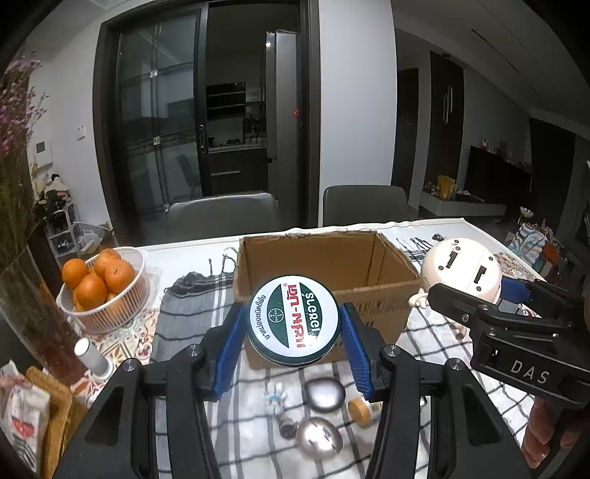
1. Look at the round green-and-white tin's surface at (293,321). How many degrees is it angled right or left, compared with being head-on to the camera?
Right by 2°
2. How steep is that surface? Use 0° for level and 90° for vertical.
22°
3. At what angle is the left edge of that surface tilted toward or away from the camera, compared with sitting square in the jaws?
Toward by 1°
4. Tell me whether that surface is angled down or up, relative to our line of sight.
Up
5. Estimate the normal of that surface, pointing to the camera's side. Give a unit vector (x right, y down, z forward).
[0.04, -0.64, -0.77]
